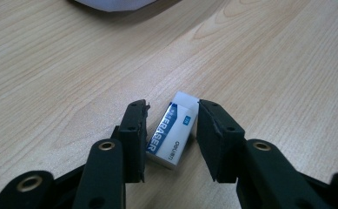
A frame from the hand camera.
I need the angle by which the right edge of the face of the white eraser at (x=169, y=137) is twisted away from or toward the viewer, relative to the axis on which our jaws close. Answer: away from the viewer by 3°
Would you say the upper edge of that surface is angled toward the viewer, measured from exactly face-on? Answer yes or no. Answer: no
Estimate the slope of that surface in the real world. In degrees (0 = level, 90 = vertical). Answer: 1°
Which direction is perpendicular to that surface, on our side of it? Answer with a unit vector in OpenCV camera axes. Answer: (0.13, -0.49, -0.86)
